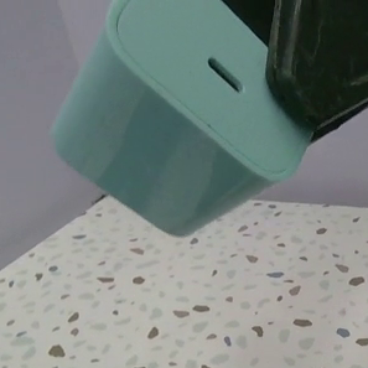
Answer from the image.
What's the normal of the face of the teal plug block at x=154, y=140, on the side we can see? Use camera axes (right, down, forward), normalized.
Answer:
x=-0.45, y=0.67, z=-0.59
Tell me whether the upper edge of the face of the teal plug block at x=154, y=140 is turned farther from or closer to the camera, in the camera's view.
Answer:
Closer.
